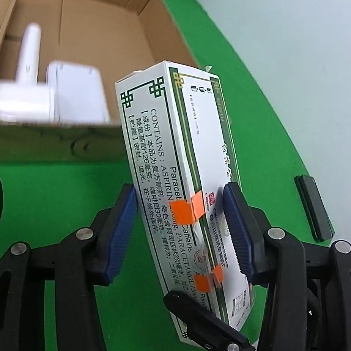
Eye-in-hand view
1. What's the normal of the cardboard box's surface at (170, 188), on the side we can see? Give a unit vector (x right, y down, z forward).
x=-0.53, y=0.24, z=-0.81
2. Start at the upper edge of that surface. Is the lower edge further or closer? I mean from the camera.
Further.
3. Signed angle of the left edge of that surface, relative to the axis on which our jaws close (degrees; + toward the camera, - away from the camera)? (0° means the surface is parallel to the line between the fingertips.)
-31
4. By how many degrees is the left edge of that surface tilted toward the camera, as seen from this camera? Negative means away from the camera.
-35
